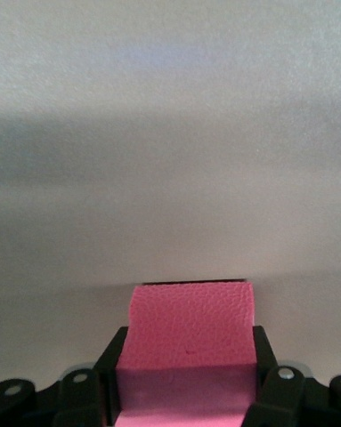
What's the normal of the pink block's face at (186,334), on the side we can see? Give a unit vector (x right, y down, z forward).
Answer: (-0.04, -0.95, -0.32)
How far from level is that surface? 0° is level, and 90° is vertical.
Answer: 89 degrees
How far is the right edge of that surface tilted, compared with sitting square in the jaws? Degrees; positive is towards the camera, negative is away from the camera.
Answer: -1
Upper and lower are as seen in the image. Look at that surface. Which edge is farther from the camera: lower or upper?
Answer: the upper edge
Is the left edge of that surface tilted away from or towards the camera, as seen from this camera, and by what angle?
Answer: away from the camera by 4 degrees
